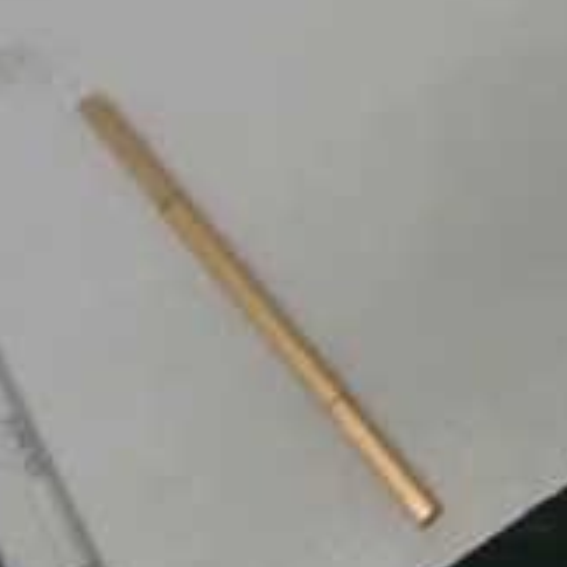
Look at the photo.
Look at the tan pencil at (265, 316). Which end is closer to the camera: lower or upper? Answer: The lower end
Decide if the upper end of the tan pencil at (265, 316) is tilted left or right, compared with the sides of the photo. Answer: Left
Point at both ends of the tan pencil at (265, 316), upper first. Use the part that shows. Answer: (86, 97) and (434, 519)
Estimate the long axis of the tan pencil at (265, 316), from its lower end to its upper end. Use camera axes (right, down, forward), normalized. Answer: (-0.57, -0.73, 0.37)
